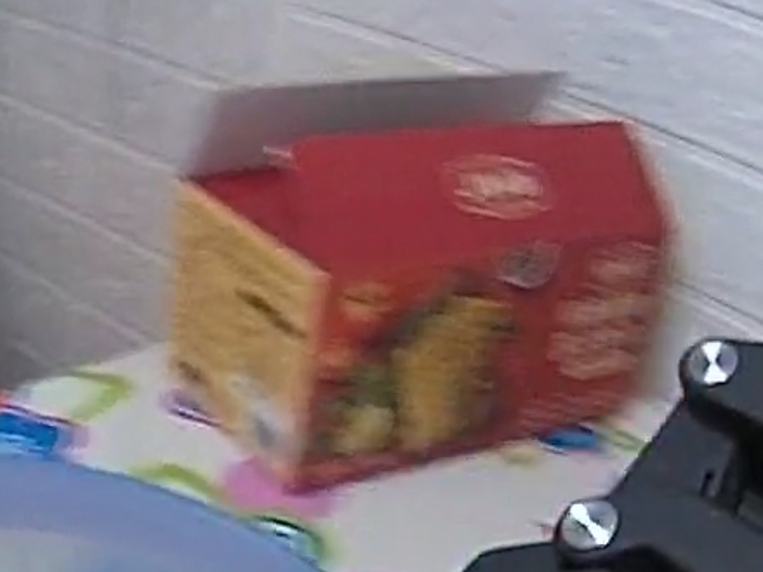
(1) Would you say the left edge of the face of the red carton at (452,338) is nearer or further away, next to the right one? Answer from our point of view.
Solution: nearer
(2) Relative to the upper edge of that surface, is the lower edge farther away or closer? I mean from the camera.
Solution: farther away
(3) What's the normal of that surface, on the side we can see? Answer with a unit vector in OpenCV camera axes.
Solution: x=0.58, y=0.39, z=-0.71
